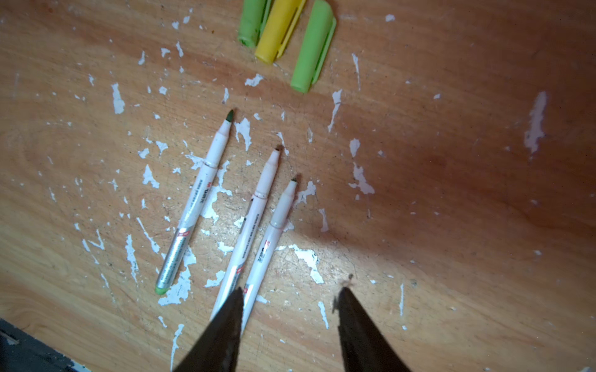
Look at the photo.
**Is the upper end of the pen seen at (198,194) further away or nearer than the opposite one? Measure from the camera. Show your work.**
Ends: upper (232,109); lower (159,295)
Axis, lower to upper (right, down, forward): [0.45, -0.87, -0.19]
Result: nearer

